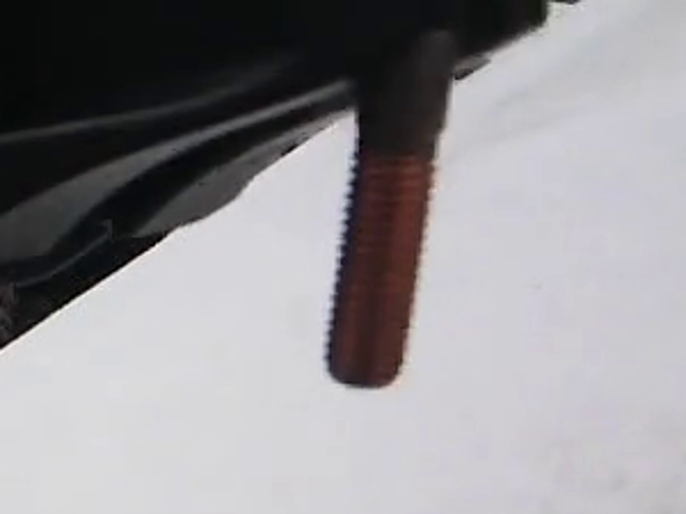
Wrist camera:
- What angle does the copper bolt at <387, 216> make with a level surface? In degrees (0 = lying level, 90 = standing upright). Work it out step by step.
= Ends: lower <360, 386>; upper <417, 29>
Axis, upper to lower (right, down, forward): (-0.13, 0.98, 0.17)
Up: (-0.34, -0.81, -0.48)
Result: 56 deg.
